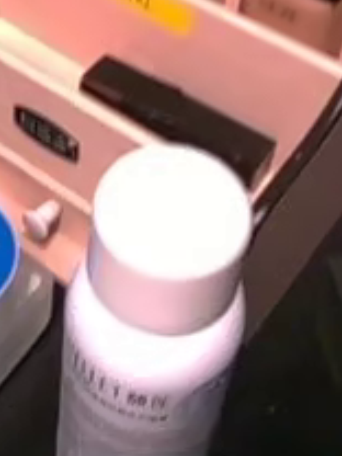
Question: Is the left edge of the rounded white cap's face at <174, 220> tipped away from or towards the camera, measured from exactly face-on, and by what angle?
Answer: Towards by 6 degrees

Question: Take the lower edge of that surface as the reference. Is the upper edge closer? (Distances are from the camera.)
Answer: Nope

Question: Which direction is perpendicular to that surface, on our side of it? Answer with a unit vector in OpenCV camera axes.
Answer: (0.08, -0.50, -0.86)

